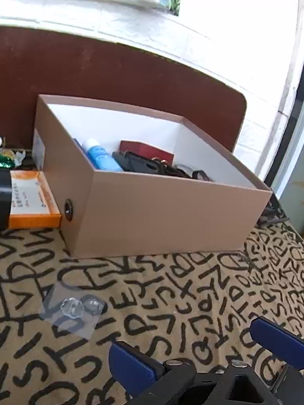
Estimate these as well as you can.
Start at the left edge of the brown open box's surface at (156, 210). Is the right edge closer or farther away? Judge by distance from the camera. Farther away.
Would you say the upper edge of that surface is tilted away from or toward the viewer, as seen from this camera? Toward.
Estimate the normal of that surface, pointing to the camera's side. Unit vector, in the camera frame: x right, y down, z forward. x=0.44, y=0.61, z=-0.66
